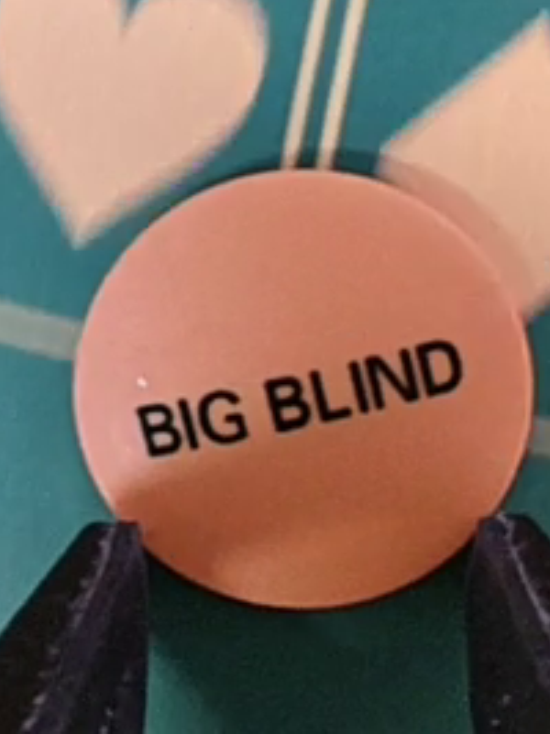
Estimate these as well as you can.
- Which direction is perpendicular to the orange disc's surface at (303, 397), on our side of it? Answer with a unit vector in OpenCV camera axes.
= (-0.06, 0.19, -0.98)
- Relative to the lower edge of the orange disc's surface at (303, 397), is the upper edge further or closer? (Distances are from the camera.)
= Closer.
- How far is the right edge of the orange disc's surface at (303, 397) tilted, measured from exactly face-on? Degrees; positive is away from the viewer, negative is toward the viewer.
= -2
